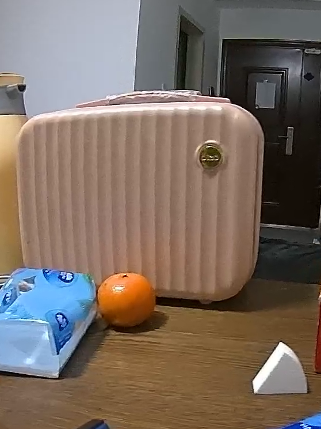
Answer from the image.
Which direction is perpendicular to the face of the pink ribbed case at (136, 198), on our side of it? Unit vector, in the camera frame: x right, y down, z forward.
x=-0.30, y=0.16, z=-0.94
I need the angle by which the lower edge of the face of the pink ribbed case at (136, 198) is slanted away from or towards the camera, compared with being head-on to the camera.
8 degrees away.
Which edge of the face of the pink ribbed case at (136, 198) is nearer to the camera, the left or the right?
Right.
